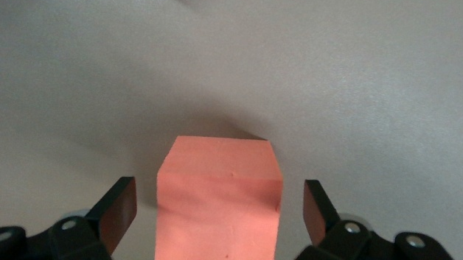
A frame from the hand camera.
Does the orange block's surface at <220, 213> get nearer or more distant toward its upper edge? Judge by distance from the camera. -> nearer
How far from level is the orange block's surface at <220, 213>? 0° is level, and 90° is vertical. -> 2°
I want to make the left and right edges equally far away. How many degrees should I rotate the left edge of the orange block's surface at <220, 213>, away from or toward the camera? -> turn it 2° toward the camera
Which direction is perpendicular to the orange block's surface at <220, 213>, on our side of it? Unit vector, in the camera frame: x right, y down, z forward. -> (0.00, 0.26, -0.96)
